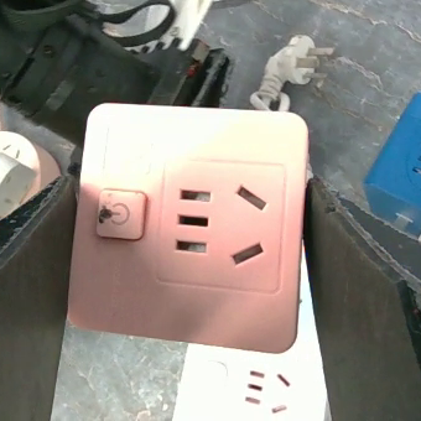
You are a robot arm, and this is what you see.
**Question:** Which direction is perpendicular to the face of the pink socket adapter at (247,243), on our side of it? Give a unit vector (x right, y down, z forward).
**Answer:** x=-0.12, y=0.00, z=-0.99

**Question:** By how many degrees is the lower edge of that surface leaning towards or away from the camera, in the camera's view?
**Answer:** 3° away.

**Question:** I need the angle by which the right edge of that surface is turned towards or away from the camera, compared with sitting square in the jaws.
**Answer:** 8° towards.

